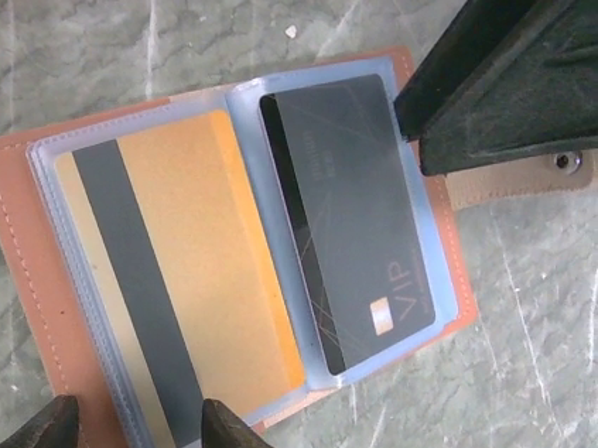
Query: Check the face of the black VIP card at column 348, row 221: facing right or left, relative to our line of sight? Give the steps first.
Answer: Normal (right, down, forward): [0.67, -0.16, -0.73]
Result: Right
